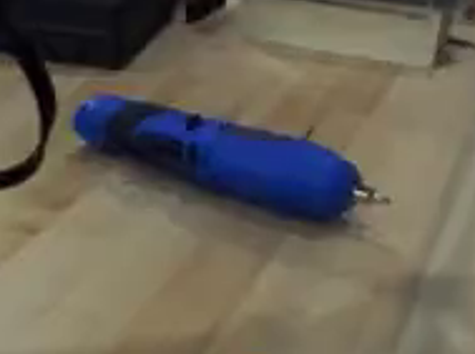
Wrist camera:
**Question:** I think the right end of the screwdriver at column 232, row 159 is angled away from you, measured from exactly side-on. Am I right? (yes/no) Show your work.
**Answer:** Ends: right column 385, row 204; left column 76, row 113
Axis, left to right (right, down, forward): x=0.86, y=0.25, z=-0.45
Result: no

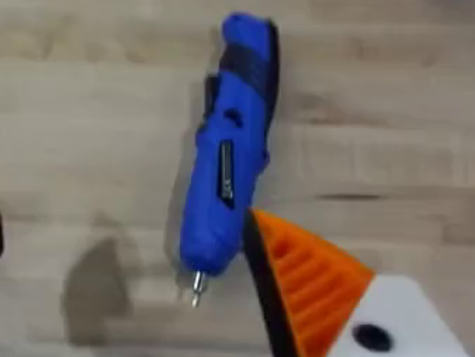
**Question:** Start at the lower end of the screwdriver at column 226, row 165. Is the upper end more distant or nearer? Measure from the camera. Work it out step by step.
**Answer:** Ends: upper column 264, row 16; lower column 189, row 305
Axis, lower to upper (right, down, forward): x=0.22, y=-0.93, z=0.30
Result: more distant

